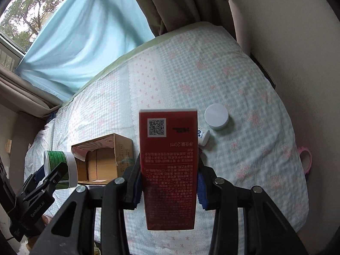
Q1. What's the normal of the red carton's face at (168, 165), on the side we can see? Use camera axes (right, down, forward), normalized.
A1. x=-0.03, y=-0.04, z=-1.00

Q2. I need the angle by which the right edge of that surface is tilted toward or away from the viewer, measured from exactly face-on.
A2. 3° toward

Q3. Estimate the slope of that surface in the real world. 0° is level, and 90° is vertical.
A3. 25°

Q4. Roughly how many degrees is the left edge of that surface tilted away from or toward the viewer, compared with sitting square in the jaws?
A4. 3° away

